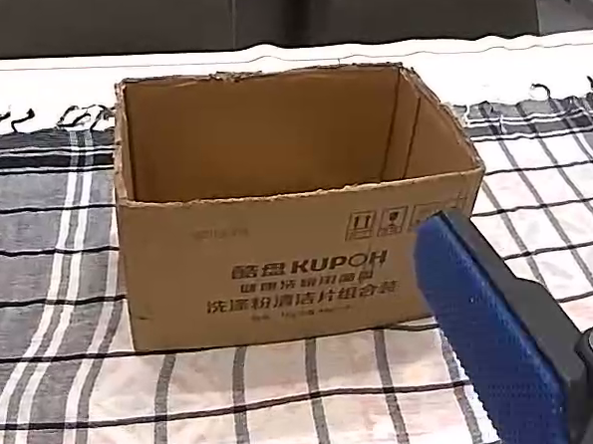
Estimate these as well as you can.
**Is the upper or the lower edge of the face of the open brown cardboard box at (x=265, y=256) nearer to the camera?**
upper

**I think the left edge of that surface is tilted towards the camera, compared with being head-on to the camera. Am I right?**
yes

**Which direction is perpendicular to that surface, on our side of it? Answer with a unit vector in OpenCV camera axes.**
[0.20, 0.69, -0.70]

